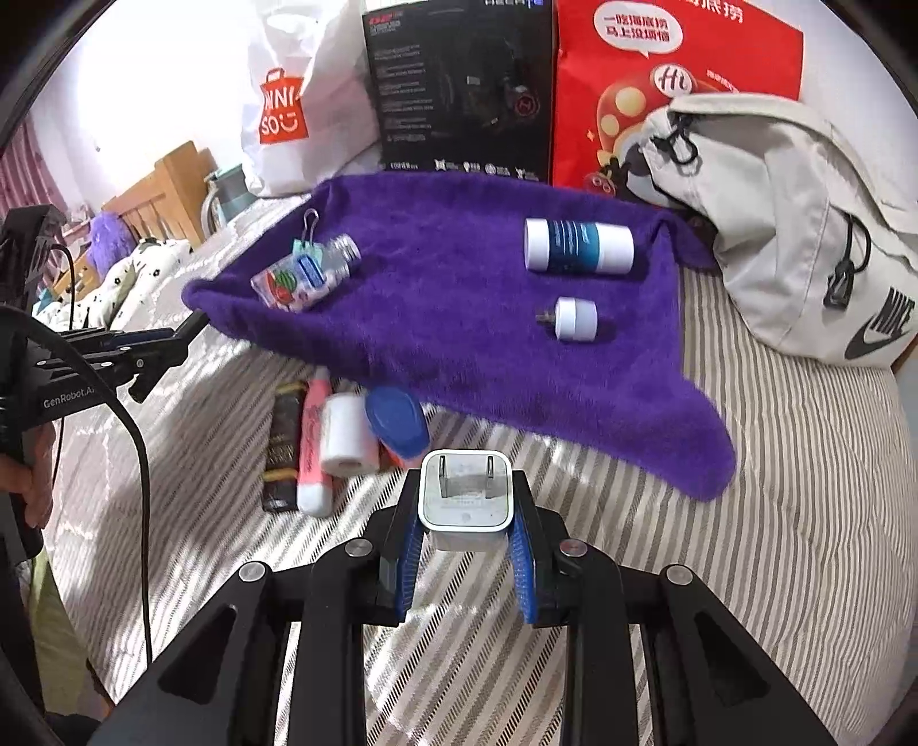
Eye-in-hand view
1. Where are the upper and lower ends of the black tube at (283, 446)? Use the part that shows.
(292, 379) and (279, 514)
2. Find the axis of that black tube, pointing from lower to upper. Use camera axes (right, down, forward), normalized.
(-0.16, -0.76, 0.62)
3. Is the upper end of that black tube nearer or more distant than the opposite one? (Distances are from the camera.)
More distant
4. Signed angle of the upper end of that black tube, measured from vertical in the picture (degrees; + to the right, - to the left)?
6
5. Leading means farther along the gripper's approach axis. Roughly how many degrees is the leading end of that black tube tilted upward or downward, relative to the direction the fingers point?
Upward by 39°
